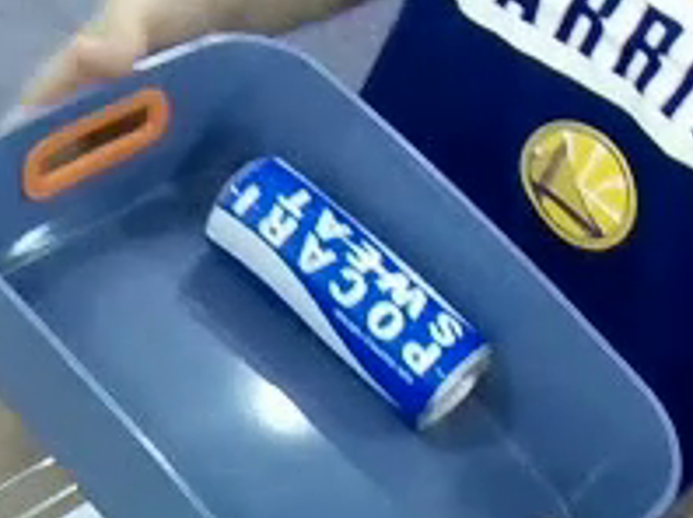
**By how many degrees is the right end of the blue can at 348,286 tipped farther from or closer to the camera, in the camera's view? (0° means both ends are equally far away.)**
Closer by 16°

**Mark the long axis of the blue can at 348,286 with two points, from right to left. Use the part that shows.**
463,397 and 230,180

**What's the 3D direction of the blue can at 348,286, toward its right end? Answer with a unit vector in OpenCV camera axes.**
(0.70, 0.65, -0.28)

